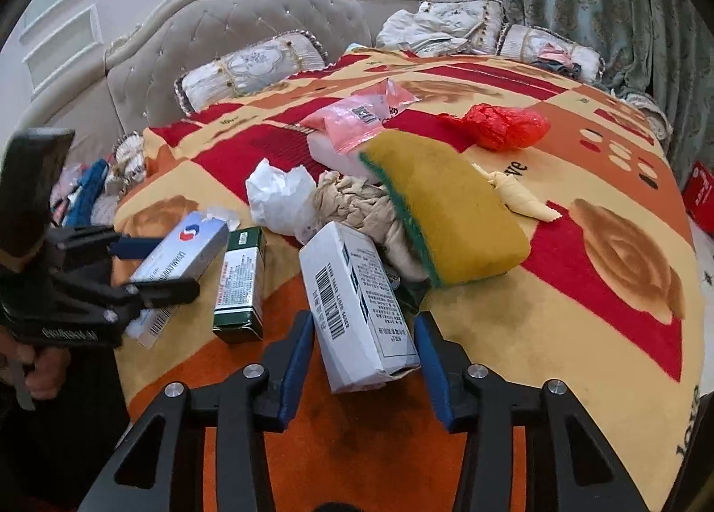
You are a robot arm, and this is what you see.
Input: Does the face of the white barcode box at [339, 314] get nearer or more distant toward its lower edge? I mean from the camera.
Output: nearer
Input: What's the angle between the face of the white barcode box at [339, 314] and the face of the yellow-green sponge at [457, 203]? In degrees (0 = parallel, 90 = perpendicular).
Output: 50 degrees
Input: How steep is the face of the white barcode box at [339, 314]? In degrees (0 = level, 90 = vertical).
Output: 36 degrees
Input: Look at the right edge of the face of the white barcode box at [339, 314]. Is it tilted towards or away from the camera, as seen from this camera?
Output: towards
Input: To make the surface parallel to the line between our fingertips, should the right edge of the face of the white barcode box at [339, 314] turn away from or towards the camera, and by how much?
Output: turn it away from the camera by 39 degrees
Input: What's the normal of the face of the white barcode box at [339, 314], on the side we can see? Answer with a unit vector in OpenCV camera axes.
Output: x=-0.63, y=-0.29, z=-0.72
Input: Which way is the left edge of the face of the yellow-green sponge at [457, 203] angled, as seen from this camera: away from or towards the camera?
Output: towards
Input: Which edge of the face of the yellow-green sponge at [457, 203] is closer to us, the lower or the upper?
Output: lower
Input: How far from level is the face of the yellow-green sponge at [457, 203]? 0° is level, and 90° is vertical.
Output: 21 degrees
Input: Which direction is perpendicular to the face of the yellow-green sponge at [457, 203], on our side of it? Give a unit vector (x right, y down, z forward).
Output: x=0.19, y=-0.50, z=-0.85
